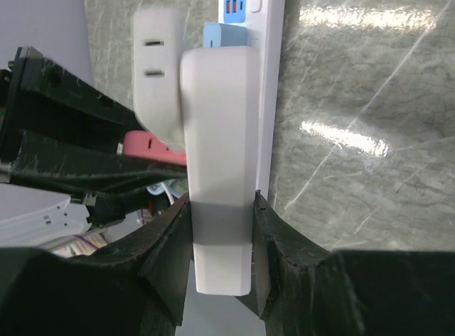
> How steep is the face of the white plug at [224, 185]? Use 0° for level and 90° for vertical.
48°
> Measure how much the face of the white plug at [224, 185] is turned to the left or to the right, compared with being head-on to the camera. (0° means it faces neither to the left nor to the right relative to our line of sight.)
to the right by 3°
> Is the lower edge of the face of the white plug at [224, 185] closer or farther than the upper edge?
farther
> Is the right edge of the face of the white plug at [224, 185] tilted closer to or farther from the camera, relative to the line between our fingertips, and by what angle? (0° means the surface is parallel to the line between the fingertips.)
farther from the camera by 5°
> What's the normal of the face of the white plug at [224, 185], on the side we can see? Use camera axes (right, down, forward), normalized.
x=0.06, y=0.46, z=-0.89
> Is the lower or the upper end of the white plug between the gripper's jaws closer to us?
the upper end
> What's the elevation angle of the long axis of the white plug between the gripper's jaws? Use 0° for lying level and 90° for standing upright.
5°
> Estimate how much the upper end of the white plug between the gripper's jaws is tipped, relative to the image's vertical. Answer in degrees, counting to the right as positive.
-1
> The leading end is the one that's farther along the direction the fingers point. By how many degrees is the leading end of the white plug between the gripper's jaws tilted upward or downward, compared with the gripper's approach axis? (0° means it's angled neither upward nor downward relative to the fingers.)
upward by 66°
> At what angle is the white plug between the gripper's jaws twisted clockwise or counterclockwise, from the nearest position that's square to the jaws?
0°
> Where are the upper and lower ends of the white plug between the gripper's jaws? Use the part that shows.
[218, 46] and [224, 295]
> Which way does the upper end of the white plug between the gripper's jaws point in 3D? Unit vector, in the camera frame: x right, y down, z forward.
x=-0.01, y=-0.89, z=-0.46
